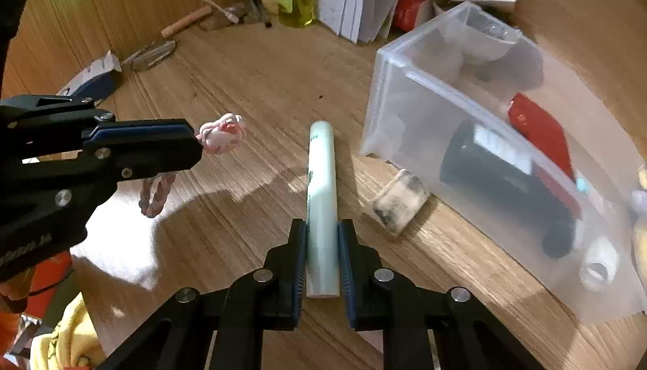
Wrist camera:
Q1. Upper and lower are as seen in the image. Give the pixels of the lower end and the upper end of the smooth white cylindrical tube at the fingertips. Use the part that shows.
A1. (323, 297) and (320, 121)

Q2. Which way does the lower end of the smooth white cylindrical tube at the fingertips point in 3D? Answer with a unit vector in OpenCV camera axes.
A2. x=0.02, y=0.85, z=-0.52

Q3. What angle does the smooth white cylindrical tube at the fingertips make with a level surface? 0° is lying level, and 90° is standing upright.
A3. 3°.

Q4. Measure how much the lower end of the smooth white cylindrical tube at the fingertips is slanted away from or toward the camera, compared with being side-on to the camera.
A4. Toward by 30°.

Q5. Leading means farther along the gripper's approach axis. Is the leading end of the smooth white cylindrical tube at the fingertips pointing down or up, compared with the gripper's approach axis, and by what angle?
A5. Up by 39°.

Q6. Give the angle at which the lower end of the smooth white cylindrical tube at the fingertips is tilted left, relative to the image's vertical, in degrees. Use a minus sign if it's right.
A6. -1

